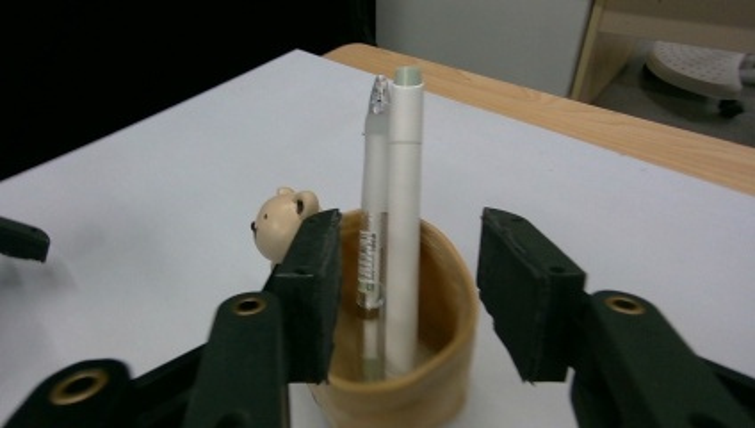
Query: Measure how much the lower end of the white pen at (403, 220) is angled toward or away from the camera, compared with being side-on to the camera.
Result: Away by 4 deg.
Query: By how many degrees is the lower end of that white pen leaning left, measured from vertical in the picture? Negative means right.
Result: 1
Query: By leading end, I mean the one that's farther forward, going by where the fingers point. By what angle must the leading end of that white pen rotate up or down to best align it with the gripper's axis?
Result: Turn it down by 75 deg.
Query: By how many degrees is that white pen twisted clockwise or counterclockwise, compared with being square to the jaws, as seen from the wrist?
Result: 0 deg.
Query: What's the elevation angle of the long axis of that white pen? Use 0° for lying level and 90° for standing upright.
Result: 48 deg.
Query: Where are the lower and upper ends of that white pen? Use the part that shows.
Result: (400, 376) and (405, 66)
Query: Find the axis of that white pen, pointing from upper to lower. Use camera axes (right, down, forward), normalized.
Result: x=-0.01, y=1.00, z=0.05
